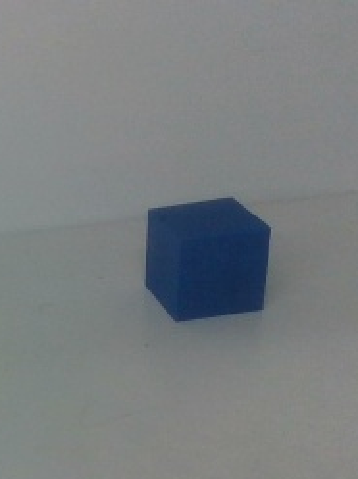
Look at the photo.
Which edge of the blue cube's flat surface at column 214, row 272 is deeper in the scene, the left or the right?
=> The right edge.
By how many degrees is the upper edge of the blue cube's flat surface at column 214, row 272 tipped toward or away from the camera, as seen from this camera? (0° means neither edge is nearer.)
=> Toward the camera by 29 degrees.
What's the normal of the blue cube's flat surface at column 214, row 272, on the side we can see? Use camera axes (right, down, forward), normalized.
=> [0.31, 0.42, -0.85]
